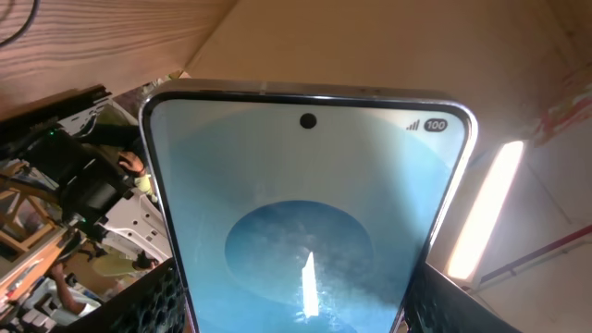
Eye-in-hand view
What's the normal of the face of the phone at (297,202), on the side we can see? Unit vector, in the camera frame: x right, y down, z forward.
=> x=-0.03, y=0.49, z=-0.87
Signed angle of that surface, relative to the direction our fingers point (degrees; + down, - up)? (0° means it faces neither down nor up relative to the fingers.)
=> 3
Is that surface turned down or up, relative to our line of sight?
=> down
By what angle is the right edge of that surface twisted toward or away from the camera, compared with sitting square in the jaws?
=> toward by 1 degree
